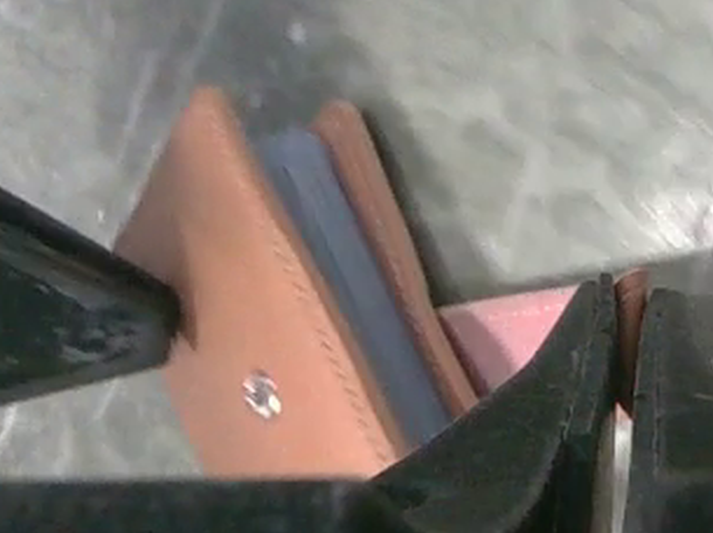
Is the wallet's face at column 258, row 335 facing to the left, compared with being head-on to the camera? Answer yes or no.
Yes
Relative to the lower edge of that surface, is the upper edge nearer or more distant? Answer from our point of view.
Nearer
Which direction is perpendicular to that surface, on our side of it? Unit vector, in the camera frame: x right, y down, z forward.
x=-0.80, y=0.22, z=-0.55
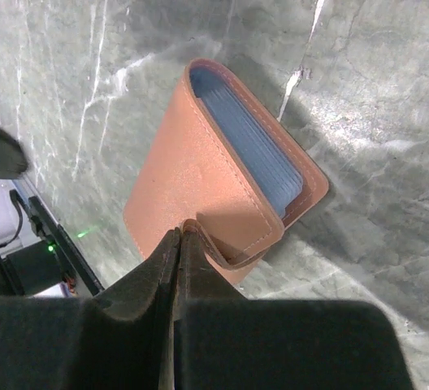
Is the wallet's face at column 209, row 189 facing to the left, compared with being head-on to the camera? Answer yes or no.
Yes
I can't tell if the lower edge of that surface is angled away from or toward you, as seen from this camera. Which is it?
Away
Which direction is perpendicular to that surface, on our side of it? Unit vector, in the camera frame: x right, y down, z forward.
x=-0.73, y=0.24, z=-0.63
